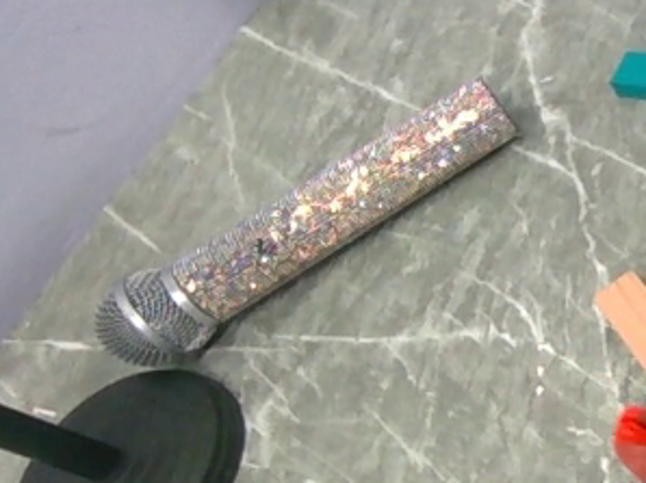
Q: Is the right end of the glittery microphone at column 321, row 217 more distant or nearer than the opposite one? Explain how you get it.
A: Ends: right column 498, row 101; left column 113, row 353
Axis, left to right (right, down, forward): x=0.78, y=-0.60, z=-0.16
Result: Nearer
